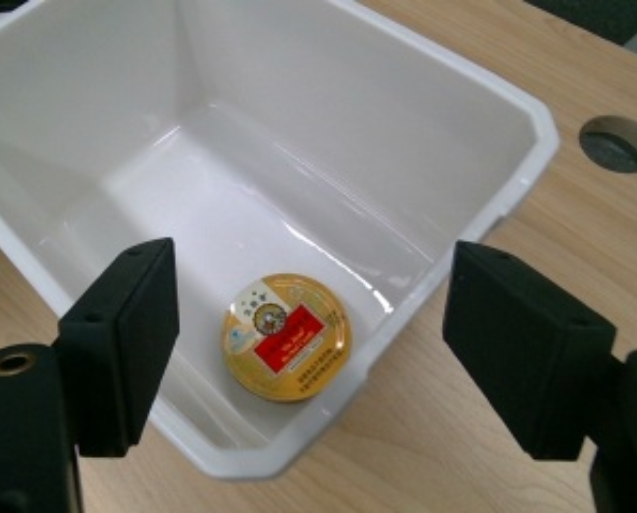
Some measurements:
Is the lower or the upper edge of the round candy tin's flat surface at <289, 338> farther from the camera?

upper

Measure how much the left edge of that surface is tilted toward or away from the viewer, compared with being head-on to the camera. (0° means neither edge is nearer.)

away by 4°

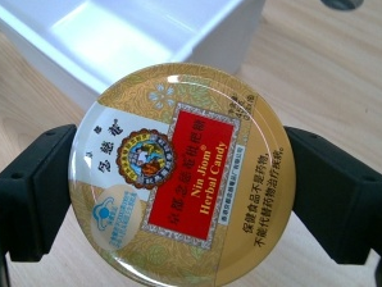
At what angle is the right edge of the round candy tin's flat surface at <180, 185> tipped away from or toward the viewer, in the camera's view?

away by 5°

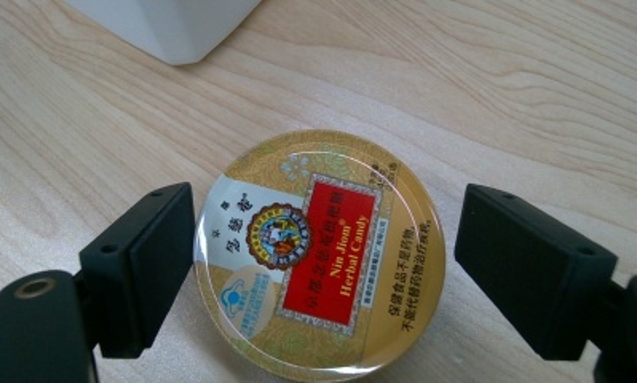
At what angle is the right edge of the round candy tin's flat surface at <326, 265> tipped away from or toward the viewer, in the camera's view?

away by 6°

